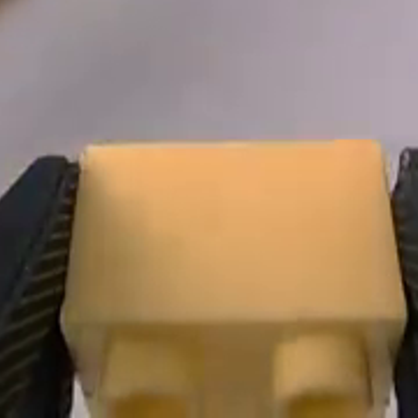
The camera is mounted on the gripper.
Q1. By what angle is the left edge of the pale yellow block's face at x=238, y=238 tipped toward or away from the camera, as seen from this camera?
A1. 0°.

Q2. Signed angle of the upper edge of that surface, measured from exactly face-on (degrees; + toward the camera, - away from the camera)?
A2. -26

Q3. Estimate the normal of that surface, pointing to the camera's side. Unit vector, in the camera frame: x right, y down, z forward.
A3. (-0.03, -0.47, -0.88)

